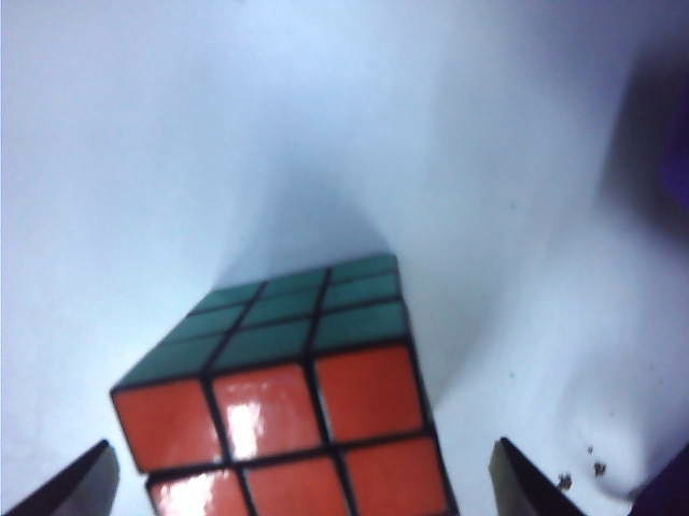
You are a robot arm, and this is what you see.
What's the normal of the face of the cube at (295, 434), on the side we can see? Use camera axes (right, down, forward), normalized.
[-0.05, 0.26, -0.96]

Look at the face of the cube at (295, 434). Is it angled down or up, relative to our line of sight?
down

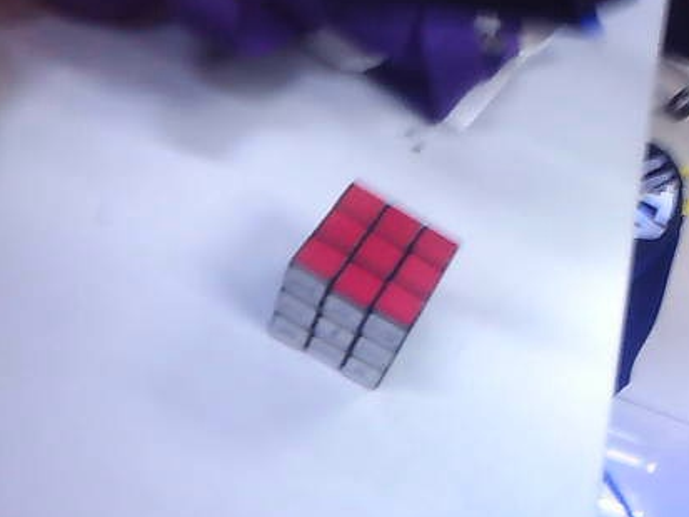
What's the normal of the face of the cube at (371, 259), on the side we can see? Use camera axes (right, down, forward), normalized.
[0.17, -0.52, -0.84]

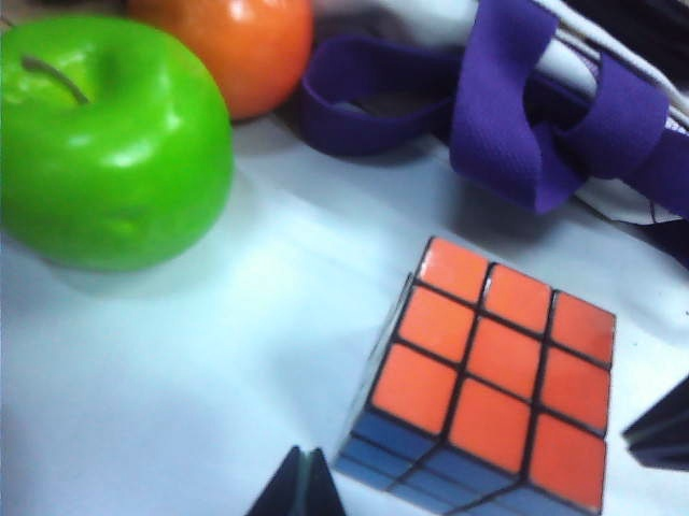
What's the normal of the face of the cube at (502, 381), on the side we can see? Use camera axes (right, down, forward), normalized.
[0.15, -0.54, -0.83]

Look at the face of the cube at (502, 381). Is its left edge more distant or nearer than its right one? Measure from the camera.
nearer

